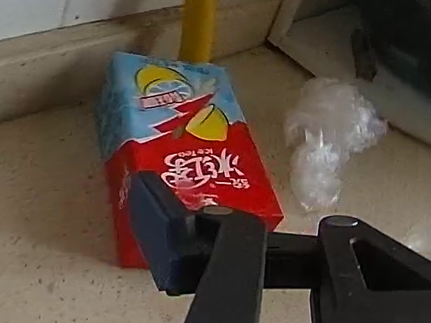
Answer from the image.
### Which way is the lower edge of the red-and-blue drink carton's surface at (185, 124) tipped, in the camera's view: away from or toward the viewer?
toward

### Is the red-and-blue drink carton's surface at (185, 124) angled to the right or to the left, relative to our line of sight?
right

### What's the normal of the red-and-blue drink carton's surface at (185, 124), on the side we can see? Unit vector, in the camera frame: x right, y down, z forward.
(0.41, -0.65, -0.64)

